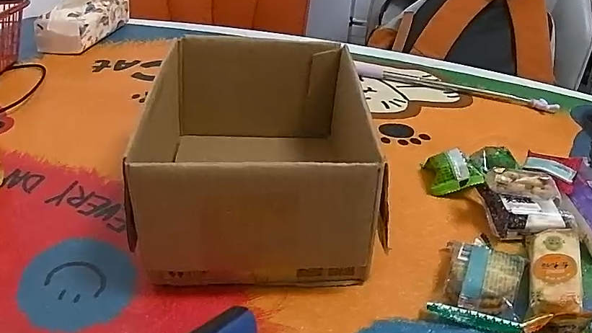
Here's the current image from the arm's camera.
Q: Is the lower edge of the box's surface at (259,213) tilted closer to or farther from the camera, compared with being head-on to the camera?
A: farther from the camera
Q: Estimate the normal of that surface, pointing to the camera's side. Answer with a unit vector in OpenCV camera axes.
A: x=0.03, y=0.55, z=-0.84
